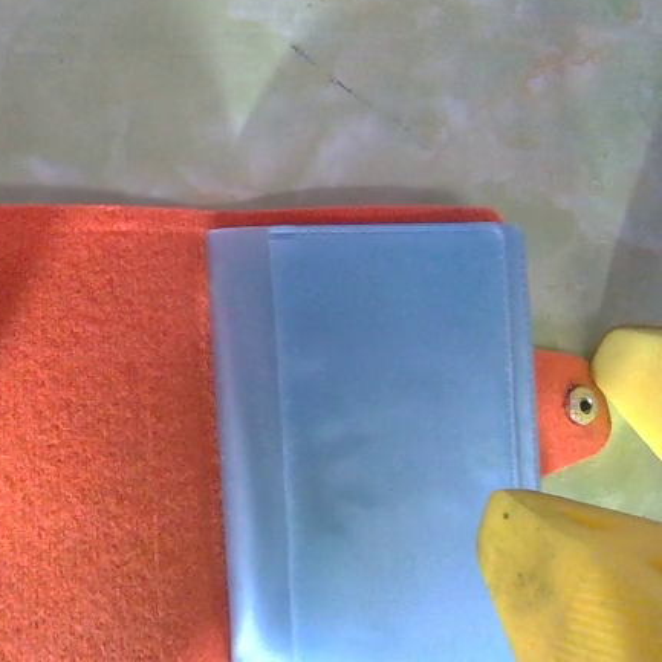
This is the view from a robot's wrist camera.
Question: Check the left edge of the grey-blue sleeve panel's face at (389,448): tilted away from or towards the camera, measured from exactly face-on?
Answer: Towards.

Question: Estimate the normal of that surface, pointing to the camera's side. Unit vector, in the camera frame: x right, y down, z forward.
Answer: x=0.46, y=0.01, z=-0.89

